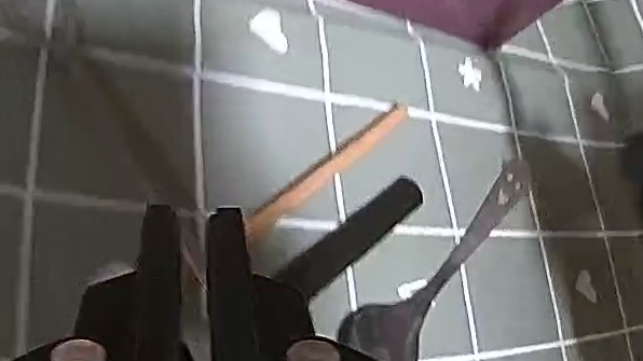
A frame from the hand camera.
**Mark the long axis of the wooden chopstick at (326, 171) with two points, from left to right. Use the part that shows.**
(244, 234) and (405, 106)

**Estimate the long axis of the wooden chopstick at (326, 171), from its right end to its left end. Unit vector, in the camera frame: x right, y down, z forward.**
x=-0.61, y=0.48, z=-0.63

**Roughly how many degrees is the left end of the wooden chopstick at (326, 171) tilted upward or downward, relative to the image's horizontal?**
38 degrees down

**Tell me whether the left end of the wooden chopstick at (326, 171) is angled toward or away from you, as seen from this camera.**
toward

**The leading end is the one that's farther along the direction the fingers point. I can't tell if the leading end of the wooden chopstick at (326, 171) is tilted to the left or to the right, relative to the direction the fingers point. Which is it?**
right

